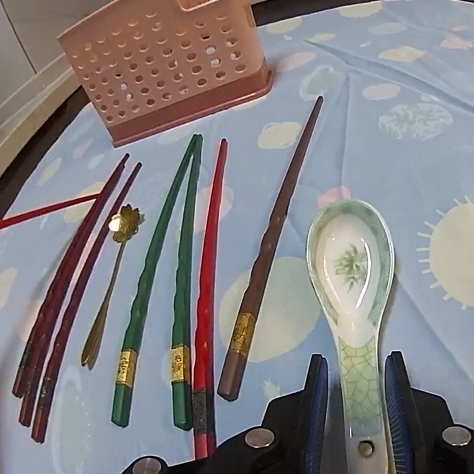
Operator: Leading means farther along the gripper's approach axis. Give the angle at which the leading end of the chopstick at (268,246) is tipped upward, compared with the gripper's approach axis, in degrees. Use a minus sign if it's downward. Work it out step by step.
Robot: Ends: upper (322,96); lower (225,400)
Axis, lower to upper (right, down, forward): x=0.29, y=-0.74, z=0.61
Fingers: x=0.30, y=-0.16, z=0.94
Result: 39
